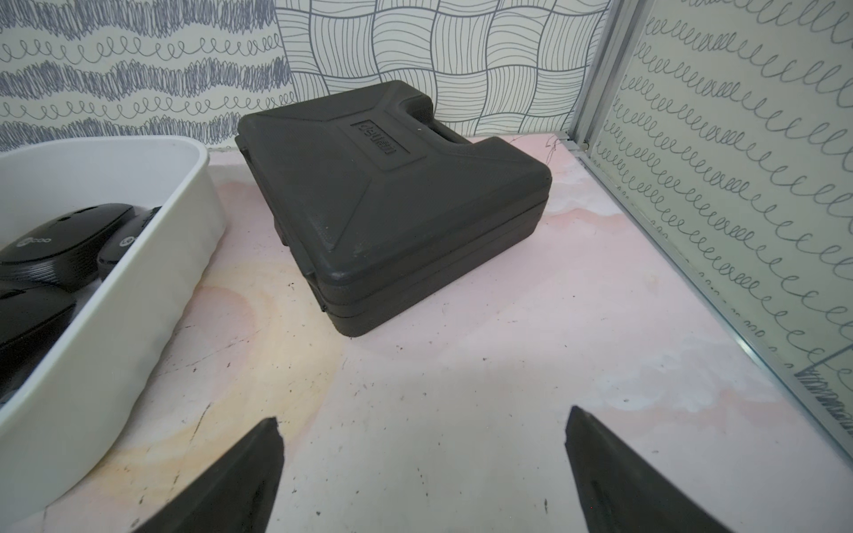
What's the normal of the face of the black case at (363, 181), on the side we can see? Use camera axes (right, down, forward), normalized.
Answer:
x=0.03, y=-0.67, z=-0.74
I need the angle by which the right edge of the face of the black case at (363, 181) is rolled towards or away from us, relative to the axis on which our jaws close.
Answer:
away by 1 degree
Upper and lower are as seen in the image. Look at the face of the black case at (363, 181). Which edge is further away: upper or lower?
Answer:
upper
